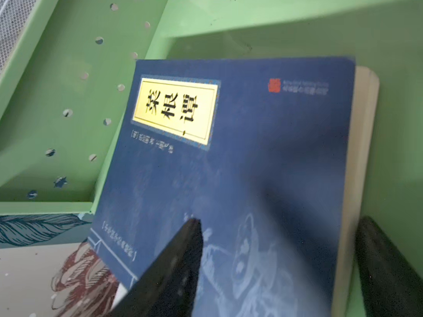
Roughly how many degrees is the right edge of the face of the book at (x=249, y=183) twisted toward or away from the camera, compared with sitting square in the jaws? Toward by 37°.
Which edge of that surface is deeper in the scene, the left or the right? Left.
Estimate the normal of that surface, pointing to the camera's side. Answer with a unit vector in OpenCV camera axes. (-0.77, -0.05, -0.64)
